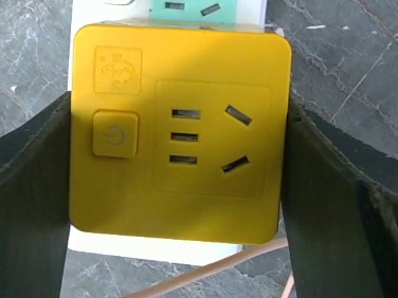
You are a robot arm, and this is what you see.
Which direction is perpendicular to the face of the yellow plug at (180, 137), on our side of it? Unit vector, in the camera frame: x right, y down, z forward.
(-0.02, 0.27, -0.96)
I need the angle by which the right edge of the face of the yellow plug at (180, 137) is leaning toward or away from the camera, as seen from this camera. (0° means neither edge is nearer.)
toward by 3°
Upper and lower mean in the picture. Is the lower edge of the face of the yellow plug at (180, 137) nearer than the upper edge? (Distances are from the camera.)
nope
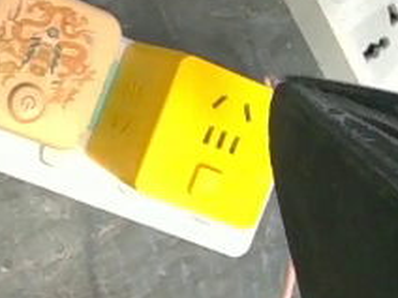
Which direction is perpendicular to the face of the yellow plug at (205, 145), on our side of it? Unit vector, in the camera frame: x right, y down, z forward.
(0.44, 0.19, -0.88)
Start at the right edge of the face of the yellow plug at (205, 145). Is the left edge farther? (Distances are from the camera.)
nope
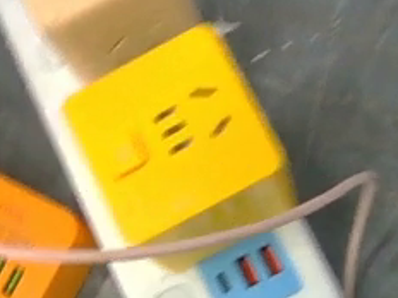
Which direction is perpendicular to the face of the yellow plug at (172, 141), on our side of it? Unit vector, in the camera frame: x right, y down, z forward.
(-0.19, -0.32, -0.93)
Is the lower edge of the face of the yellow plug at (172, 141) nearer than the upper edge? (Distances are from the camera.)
yep
